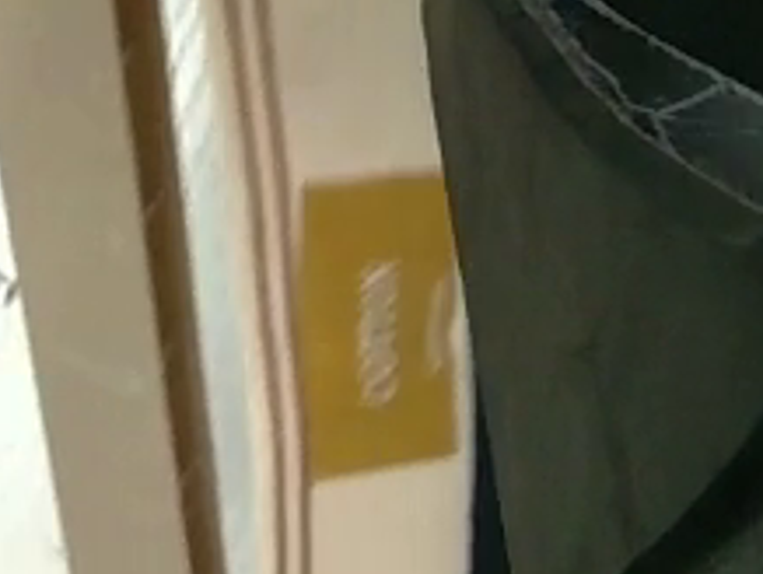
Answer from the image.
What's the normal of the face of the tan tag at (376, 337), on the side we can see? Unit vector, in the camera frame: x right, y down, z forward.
[0.30, 0.66, -0.69]
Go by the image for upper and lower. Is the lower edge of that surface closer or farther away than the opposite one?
Farther away
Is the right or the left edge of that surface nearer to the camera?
Left
